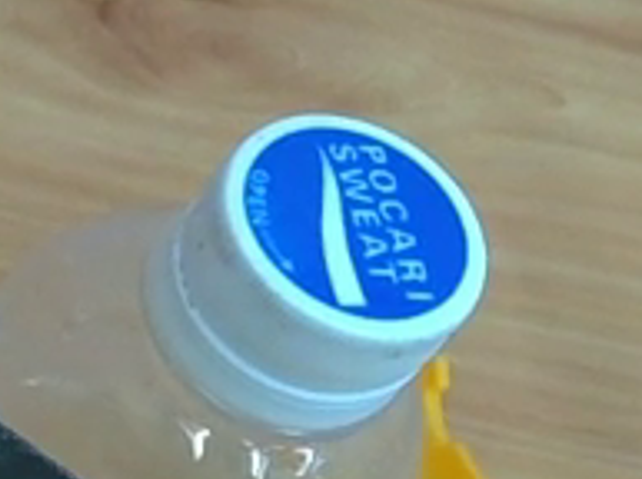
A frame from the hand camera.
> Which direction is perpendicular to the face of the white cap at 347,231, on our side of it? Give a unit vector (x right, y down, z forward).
[0.41, -0.48, -0.77]
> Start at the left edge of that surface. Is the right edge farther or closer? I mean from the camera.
farther
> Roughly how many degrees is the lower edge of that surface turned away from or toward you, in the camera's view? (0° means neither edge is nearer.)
33 degrees toward
